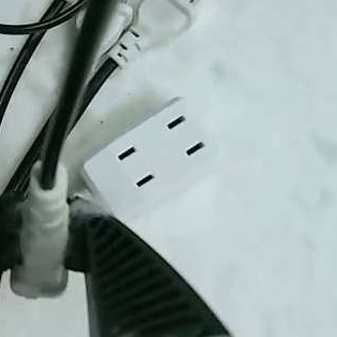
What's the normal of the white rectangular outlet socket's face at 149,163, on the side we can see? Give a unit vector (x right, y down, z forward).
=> [0.14, -0.21, -0.97]
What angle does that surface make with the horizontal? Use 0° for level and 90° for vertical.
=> 1 degree
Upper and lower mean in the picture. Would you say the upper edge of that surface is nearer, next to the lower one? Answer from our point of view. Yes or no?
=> no
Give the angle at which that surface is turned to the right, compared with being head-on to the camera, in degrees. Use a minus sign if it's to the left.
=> 6
